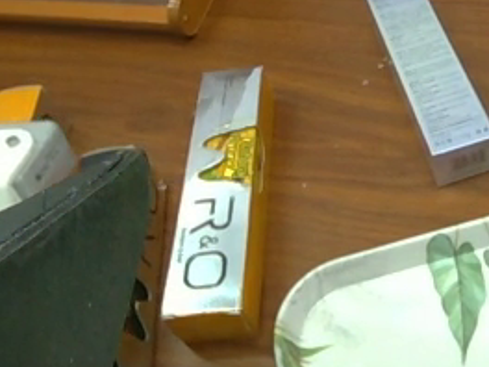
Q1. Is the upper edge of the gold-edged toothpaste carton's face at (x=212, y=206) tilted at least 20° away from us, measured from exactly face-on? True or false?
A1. true

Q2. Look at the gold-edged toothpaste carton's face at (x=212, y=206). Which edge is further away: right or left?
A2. the left edge

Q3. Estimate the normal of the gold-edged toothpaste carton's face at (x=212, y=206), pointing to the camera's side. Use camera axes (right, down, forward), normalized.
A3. [-0.27, -0.54, -0.80]

